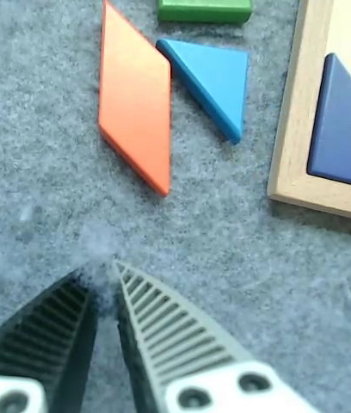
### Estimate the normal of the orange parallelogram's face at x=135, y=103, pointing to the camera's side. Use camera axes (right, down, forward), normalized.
(0.14, -0.15, -0.98)

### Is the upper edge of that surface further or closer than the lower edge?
further

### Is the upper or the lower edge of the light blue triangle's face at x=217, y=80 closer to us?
the lower edge

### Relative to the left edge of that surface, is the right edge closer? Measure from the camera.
no

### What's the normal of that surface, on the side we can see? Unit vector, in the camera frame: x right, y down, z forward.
(0.17, -0.15, -0.97)

